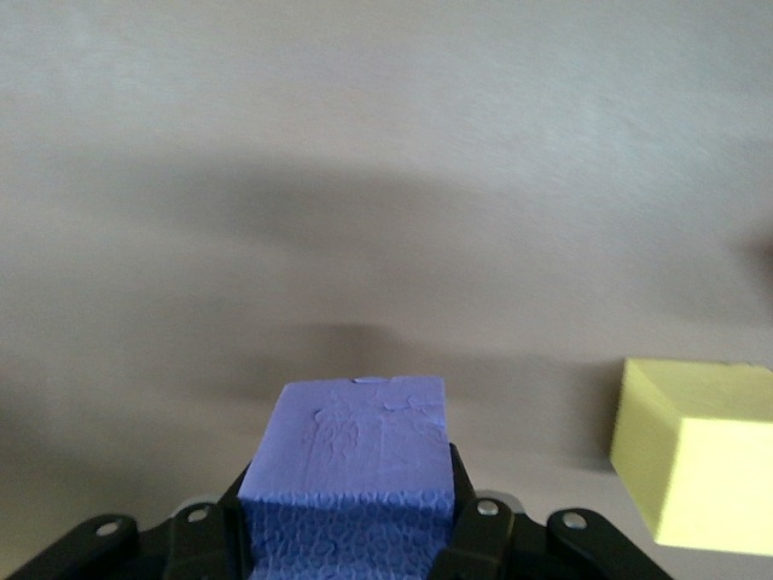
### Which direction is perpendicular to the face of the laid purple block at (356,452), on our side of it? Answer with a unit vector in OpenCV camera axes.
x=-0.07, y=-0.94, z=-0.33

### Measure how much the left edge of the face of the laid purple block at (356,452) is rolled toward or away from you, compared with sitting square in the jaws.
away by 3°

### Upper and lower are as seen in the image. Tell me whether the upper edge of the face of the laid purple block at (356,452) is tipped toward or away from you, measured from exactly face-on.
away

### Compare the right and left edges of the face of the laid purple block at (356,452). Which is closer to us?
right

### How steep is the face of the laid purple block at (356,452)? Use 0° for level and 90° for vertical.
85°

